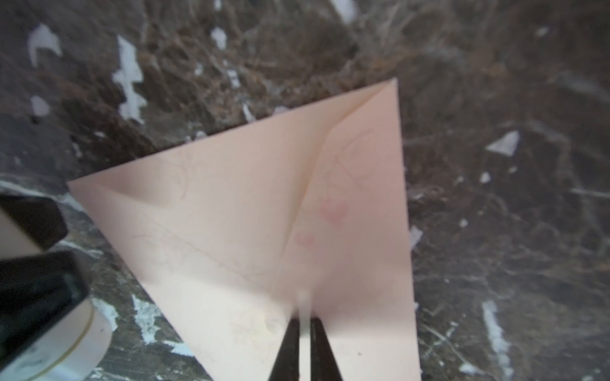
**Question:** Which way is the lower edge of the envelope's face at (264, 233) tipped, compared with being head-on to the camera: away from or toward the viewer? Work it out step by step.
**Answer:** Normal (right, down, forward): [-0.10, 0.44, -0.89]
Result: Away.

